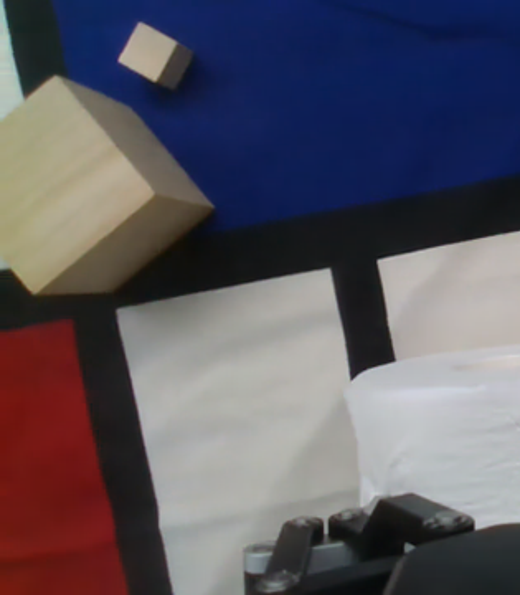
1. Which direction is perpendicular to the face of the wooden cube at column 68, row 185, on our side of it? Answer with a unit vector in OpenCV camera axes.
x=-0.30, y=0.02, z=-0.95
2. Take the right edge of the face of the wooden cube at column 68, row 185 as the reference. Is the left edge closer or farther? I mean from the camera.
Farther.
